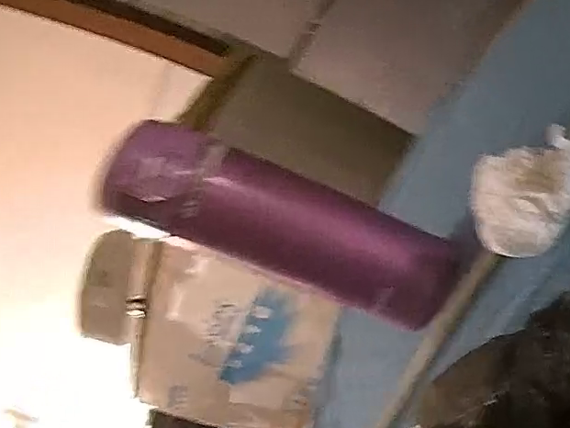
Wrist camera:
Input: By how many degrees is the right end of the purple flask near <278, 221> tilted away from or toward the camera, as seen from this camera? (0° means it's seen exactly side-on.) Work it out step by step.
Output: Ends: right <447, 295>; left <112, 154>
Axis, left to right (right, down, forward): (0.90, 0.41, 0.12)
Result: away from the camera by 7 deg
